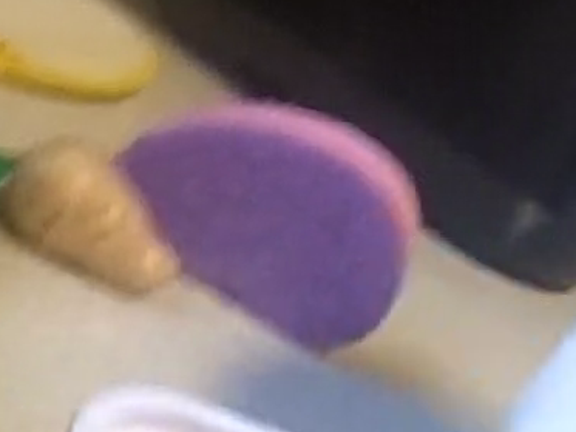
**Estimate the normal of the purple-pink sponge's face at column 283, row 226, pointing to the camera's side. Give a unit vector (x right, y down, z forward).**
(-0.23, 0.25, -0.94)

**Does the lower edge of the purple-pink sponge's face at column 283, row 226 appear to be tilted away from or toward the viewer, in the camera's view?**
Away.

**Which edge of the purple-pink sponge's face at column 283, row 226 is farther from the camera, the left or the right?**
Left.

